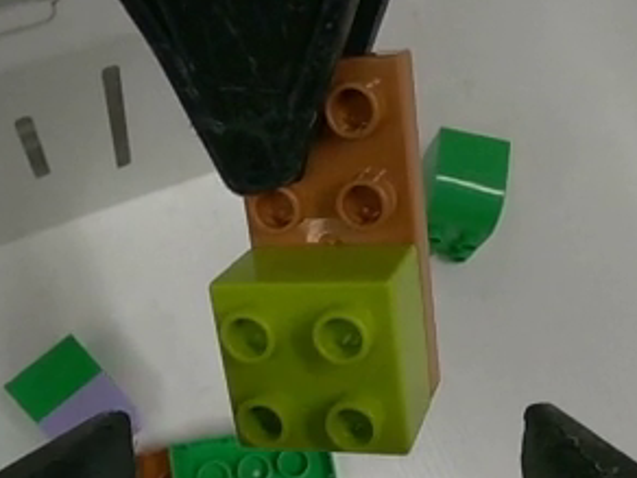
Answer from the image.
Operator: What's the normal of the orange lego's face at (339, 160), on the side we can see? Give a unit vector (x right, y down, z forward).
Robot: (-0.15, 0.22, -0.96)
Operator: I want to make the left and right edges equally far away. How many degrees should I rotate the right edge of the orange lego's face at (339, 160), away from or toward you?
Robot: Turn it away from me by 8 degrees
